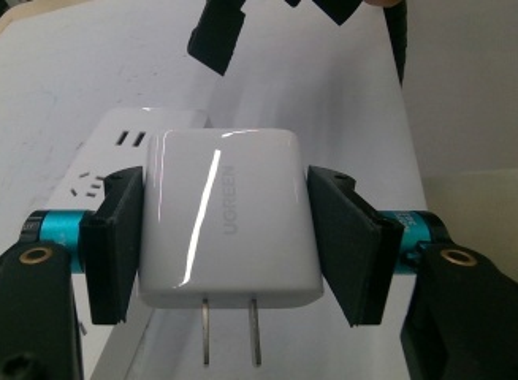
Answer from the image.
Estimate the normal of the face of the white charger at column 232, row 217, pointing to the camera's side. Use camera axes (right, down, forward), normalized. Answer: x=0.14, y=-0.47, z=-0.87
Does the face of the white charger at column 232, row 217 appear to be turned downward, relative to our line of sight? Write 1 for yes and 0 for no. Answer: 0
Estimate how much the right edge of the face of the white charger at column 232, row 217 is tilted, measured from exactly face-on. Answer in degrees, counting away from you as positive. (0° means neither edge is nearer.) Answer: 5
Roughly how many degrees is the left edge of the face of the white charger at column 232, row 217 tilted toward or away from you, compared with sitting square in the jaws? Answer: 1 deg away
